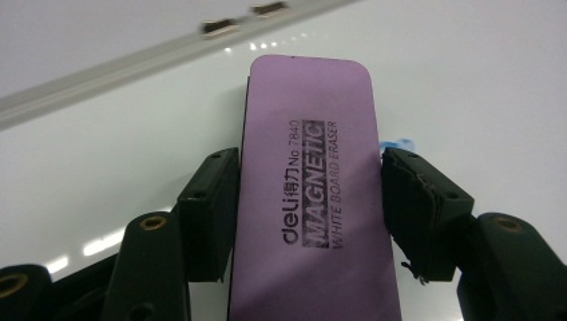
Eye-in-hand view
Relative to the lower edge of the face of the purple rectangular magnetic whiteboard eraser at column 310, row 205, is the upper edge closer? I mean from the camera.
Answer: No.
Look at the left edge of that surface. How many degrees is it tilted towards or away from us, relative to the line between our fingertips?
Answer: 4° towards.
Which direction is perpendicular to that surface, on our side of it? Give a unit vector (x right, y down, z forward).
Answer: (0.07, -0.42, -0.91)
